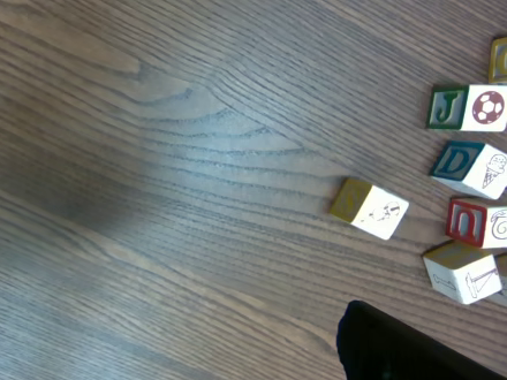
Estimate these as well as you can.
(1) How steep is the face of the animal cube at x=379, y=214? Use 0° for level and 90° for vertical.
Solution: 1°
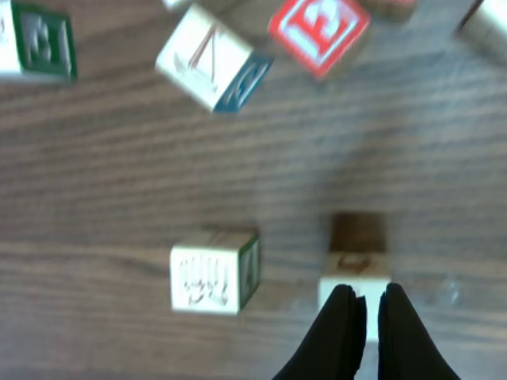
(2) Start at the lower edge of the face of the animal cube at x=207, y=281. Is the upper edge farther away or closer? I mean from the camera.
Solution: Closer
